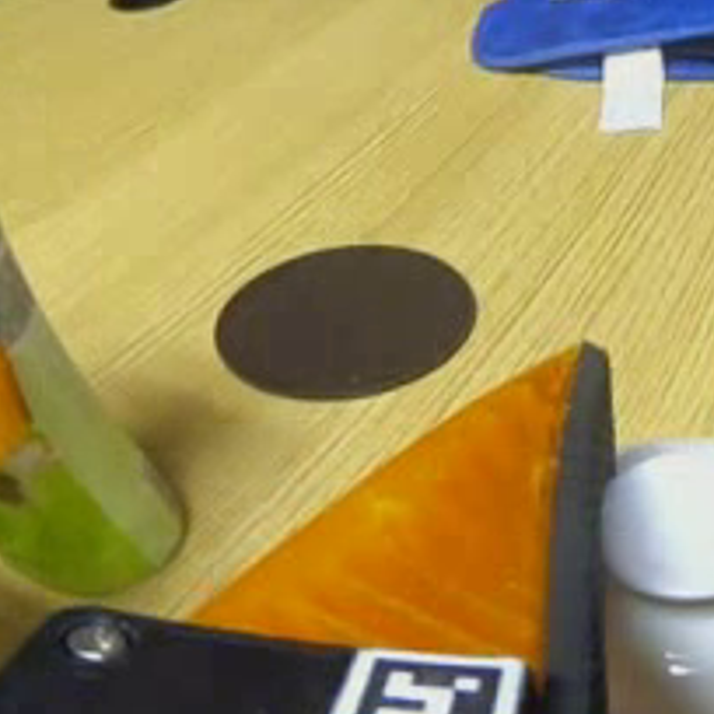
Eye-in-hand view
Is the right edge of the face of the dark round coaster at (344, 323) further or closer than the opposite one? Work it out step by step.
Normal (right, down, forward): (-0.24, -0.73, -0.65)
Result: closer
